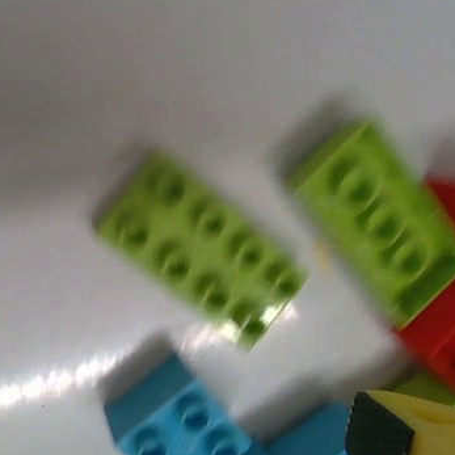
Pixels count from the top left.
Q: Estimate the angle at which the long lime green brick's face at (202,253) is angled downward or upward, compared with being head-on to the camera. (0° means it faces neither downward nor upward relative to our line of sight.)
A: downward by 14°
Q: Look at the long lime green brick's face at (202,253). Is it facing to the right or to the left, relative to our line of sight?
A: to the right
